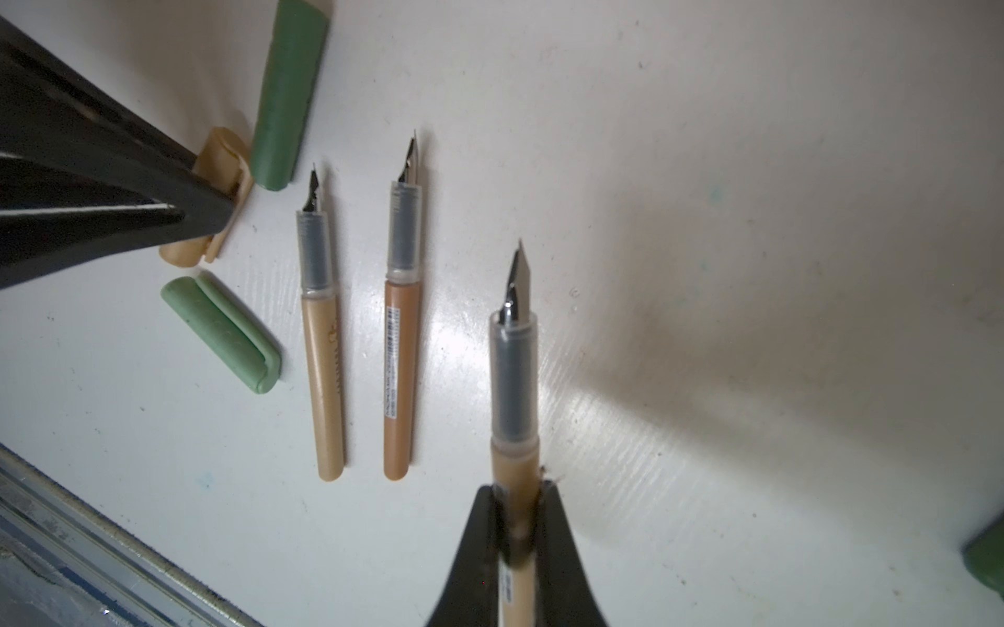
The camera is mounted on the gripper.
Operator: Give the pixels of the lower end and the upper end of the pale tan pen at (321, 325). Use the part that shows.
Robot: (334, 480) and (307, 170)
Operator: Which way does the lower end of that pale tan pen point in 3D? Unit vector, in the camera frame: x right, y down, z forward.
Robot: x=-0.07, y=0.95, z=0.32
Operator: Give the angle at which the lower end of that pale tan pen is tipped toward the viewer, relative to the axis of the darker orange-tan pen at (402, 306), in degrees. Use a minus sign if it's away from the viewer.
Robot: -1
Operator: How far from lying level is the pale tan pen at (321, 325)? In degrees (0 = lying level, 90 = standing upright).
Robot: 1 degree.
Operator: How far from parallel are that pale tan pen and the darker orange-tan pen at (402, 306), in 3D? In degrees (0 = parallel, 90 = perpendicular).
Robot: 3 degrees.
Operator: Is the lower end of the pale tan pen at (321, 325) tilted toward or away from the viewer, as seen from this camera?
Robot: Away.
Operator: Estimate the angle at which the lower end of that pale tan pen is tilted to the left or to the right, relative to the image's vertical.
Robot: 5 degrees right.
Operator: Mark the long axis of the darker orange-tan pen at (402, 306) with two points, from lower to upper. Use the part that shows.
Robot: (397, 480) and (407, 135)
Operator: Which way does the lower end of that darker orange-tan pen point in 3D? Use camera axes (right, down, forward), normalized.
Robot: x=-0.10, y=0.95, z=0.29
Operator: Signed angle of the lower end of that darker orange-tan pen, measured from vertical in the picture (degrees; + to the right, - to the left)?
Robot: -2
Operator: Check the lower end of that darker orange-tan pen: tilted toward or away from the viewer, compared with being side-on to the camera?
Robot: Away.
